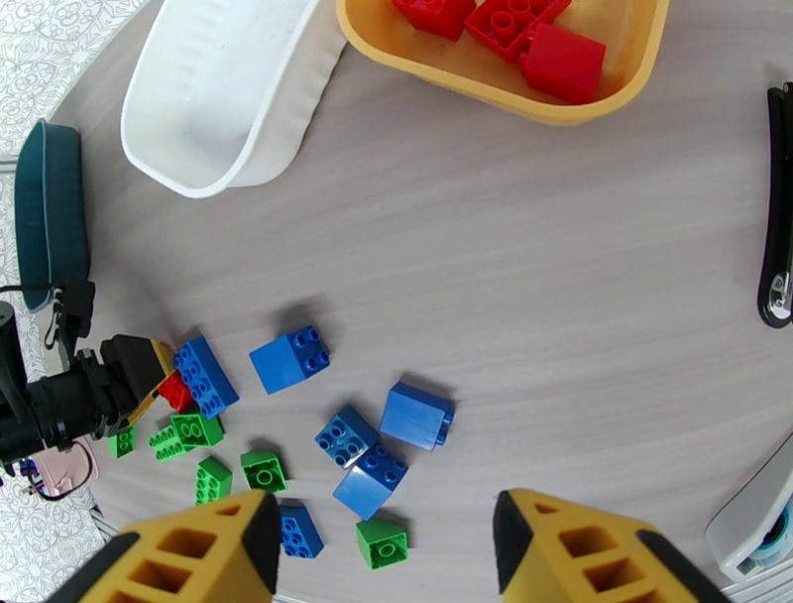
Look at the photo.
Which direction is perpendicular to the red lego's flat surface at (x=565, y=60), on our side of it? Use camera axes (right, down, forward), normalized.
(-0.39, 0.25, -0.88)
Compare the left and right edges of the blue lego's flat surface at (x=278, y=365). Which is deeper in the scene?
the left edge
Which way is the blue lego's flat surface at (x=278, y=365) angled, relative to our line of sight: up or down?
down
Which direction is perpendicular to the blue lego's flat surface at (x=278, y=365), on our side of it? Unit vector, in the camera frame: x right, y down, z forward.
(-0.36, 0.16, -0.92)
